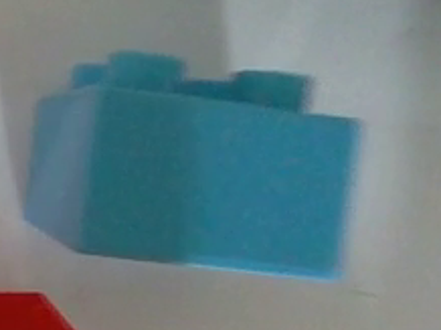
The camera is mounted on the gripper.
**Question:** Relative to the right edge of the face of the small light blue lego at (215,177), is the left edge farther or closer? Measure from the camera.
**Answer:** Closer

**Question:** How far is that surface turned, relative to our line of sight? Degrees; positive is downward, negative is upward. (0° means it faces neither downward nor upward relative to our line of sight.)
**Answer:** 2

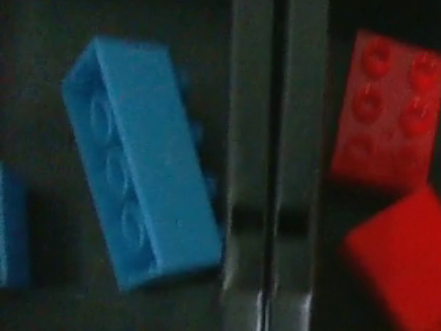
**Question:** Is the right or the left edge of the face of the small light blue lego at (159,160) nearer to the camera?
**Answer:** Left

